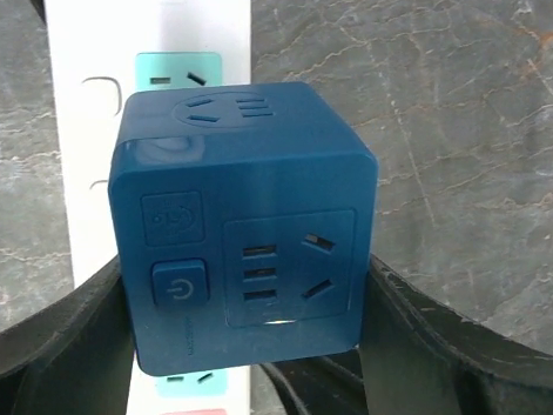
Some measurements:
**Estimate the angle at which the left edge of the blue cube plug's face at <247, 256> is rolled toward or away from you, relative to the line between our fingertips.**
9 degrees toward

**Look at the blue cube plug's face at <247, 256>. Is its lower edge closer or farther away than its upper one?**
Farther away

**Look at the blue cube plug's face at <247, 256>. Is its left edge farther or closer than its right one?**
Closer

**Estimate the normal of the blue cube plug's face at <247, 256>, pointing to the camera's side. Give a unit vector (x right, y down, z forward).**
(0.19, 0.40, -0.90)

